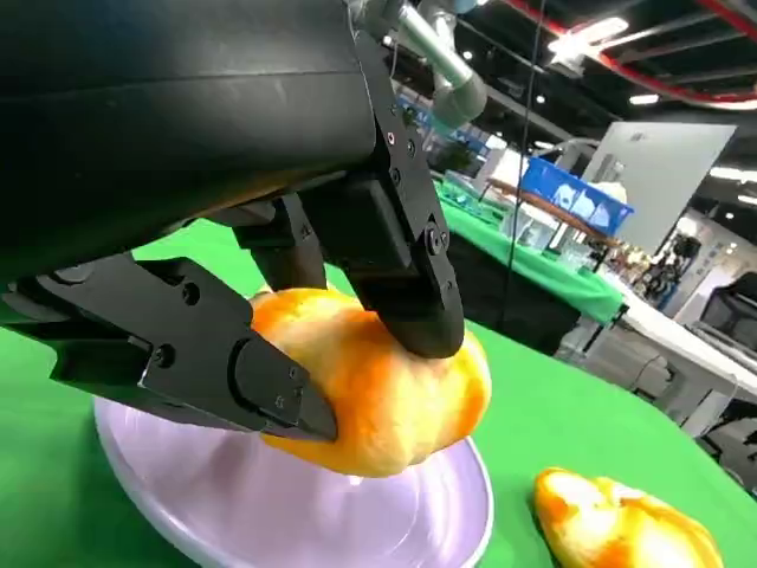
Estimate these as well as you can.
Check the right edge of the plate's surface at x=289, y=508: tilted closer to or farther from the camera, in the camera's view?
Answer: farther from the camera
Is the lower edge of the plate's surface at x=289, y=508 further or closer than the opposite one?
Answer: closer
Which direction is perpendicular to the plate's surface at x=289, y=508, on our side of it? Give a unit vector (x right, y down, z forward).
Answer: [0.44, -0.85, -0.29]
